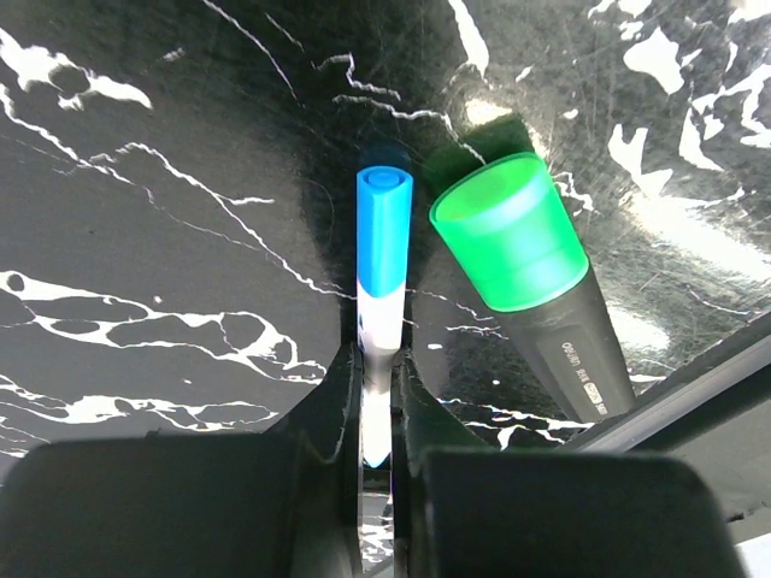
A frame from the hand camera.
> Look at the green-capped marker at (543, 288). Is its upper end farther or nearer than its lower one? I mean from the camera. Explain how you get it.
Ends: upper (484, 166); lower (605, 419)
Axis, lower to upper (right, down, forward): x=-0.50, y=-0.61, z=-0.62
Result: nearer
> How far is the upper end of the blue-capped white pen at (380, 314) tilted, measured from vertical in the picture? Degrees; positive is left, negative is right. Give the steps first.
Ends: upper (385, 166); lower (375, 466)
Result: -2
